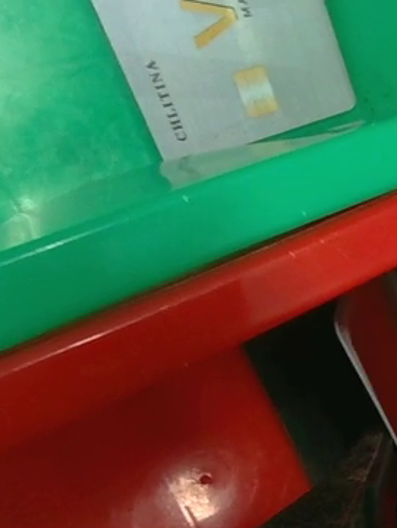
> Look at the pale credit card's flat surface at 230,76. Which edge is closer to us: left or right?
the left edge
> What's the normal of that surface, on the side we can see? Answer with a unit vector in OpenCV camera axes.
[0.23, 0.05, -0.97]
